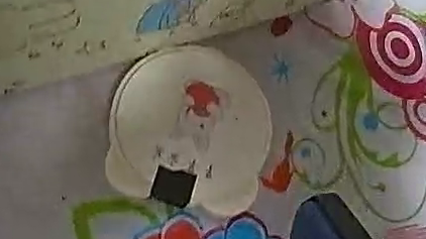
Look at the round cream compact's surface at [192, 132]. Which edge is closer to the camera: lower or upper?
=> the lower edge
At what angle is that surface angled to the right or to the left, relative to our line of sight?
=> 14° to the right
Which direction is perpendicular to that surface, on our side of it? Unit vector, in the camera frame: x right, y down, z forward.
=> [0.26, -0.31, -0.92]
